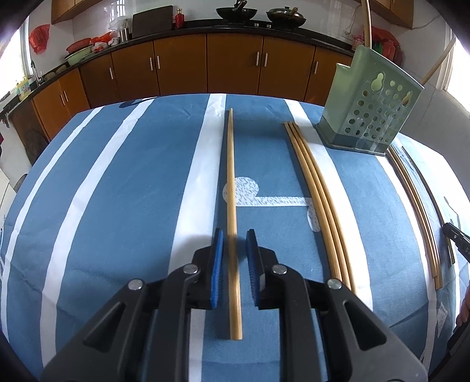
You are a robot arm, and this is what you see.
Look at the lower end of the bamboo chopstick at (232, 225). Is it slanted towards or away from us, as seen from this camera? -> Towards us.
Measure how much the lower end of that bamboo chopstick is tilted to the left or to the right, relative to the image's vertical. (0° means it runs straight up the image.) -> 2° to the right.
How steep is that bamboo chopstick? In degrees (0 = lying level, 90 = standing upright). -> 0°.
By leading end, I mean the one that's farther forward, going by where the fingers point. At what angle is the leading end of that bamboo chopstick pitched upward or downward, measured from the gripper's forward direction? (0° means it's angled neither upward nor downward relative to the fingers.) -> 37° upward.
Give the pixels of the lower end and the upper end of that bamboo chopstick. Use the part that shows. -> (236, 339) and (229, 108)
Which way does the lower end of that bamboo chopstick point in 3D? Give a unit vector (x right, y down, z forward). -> [0.03, 0.79, -0.61]
